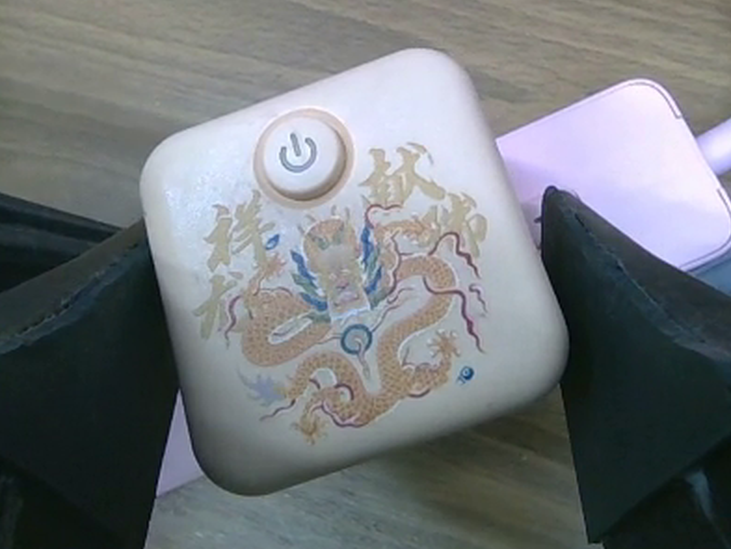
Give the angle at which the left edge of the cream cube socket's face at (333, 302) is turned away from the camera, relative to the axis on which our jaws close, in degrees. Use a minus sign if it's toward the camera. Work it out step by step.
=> Normal (right, down, forward): [-0.06, -0.01, -1.00]
Line between the fingertips: [1.00, -0.01, -0.05]
Result: 0
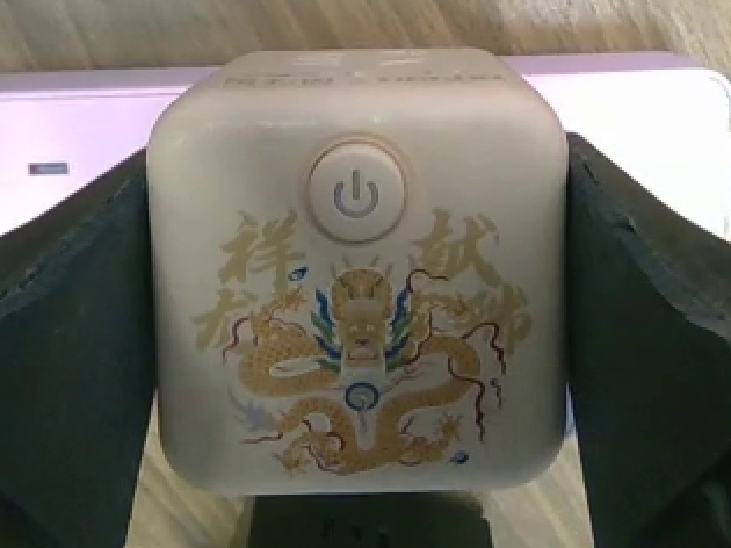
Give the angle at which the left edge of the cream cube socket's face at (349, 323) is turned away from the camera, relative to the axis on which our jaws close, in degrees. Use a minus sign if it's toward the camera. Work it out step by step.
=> Normal (right, down, forward): [0.01, 0.29, -0.96]
Line between the fingertips: [1.00, -0.01, -0.04]
Result: -3
